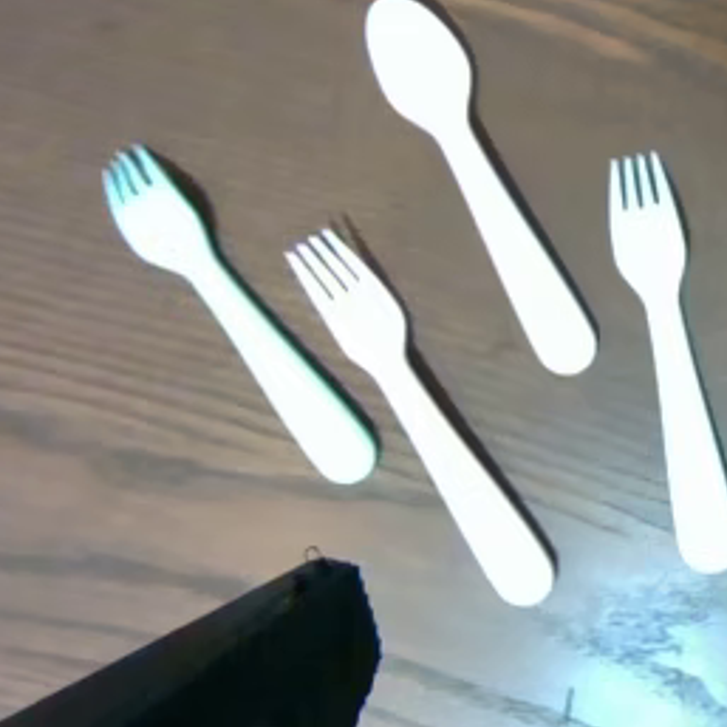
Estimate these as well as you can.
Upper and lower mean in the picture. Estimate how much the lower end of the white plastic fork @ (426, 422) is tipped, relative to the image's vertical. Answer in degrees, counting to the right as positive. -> 32
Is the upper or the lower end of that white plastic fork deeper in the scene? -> the upper end
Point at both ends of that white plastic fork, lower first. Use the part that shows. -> (538, 602) and (312, 236)
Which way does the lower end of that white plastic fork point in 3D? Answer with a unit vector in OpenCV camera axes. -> x=0.48, y=0.84, z=-0.24
